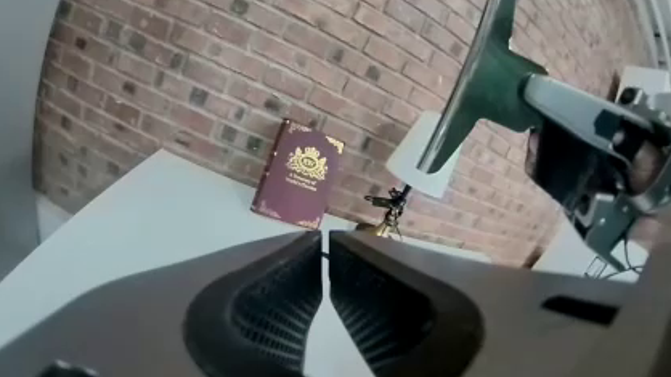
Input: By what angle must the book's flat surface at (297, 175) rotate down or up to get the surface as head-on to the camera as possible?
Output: Turn it 4° up.
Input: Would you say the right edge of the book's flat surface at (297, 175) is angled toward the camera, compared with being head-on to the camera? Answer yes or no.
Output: No.
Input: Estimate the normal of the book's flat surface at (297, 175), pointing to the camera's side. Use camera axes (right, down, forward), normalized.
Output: (0.42, 0.11, -0.90)
